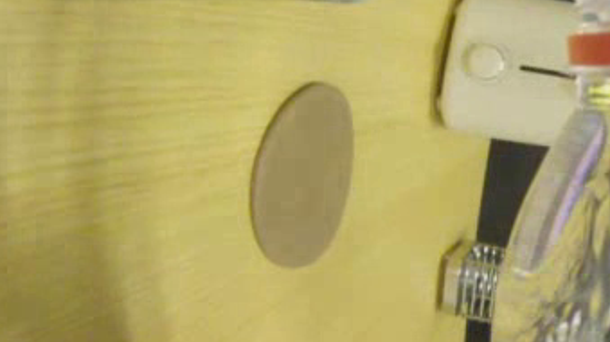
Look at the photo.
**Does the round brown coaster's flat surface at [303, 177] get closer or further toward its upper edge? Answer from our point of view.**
closer

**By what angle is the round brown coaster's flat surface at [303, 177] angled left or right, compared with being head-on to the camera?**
60° right

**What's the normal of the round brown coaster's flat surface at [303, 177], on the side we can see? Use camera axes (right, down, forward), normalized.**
(0.86, 0.17, -0.49)

